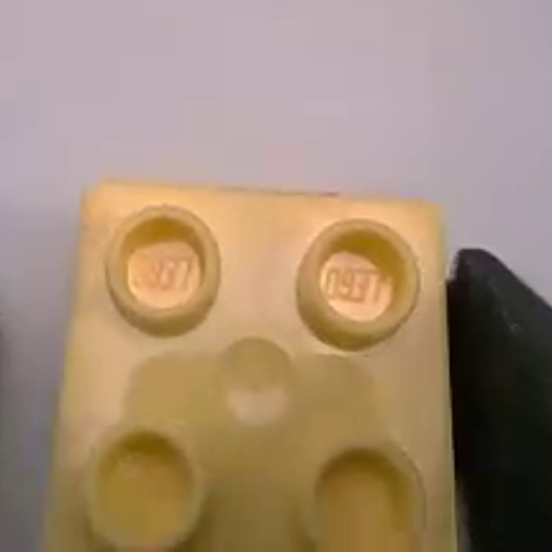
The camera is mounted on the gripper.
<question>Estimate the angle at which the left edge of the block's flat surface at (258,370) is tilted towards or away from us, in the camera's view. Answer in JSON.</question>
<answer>{"direction": "none", "degrees": 0}</answer>
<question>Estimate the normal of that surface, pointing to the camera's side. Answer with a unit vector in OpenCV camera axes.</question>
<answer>[0.02, -0.13, -0.99]</answer>
